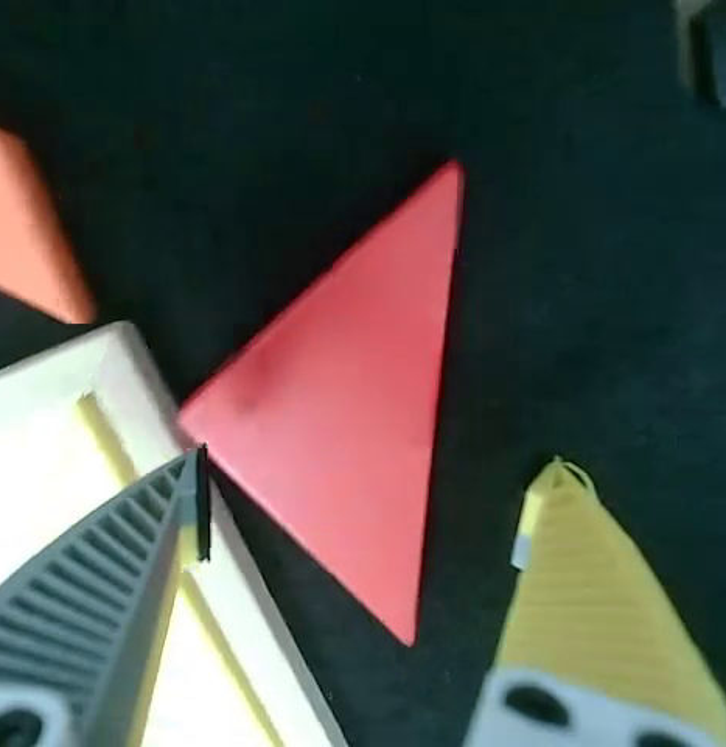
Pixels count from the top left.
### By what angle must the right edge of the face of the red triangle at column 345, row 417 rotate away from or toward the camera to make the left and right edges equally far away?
0 degrees

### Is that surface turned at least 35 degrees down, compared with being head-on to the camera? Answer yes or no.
No

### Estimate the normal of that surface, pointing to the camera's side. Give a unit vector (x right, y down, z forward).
[0.02, 0.35, -0.94]

